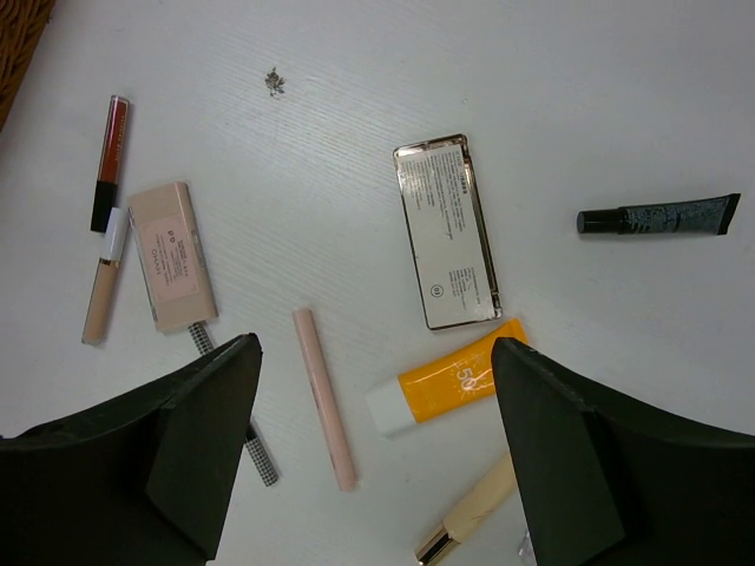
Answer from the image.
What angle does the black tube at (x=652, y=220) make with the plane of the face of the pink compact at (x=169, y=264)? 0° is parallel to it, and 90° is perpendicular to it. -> 2 degrees
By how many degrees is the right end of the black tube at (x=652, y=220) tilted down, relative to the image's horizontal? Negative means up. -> -4
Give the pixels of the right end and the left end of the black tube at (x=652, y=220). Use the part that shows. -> (x=740, y=214) and (x=577, y=224)
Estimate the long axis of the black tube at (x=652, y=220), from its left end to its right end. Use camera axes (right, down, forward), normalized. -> (1.00, -0.06, -0.07)
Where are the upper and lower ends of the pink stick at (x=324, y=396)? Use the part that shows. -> (x=300, y=308) and (x=349, y=491)
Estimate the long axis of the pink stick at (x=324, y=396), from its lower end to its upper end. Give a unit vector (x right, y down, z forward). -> (-0.27, -0.96, 0.04)
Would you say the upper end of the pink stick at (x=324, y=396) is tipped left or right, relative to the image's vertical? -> Left
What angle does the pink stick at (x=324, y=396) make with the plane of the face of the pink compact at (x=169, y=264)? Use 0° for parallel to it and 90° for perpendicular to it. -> 0 degrees
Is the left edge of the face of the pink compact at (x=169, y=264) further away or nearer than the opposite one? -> Further away
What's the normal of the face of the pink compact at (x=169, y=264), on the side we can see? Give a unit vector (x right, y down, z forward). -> (-0.10, -0.02, -0.99)
